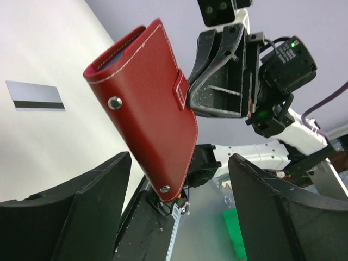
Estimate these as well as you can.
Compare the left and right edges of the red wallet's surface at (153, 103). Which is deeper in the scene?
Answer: the right edge
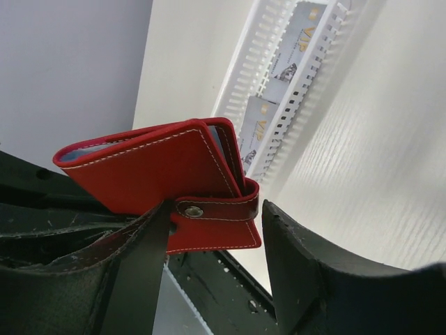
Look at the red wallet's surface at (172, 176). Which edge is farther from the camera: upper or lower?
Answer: the lower edge
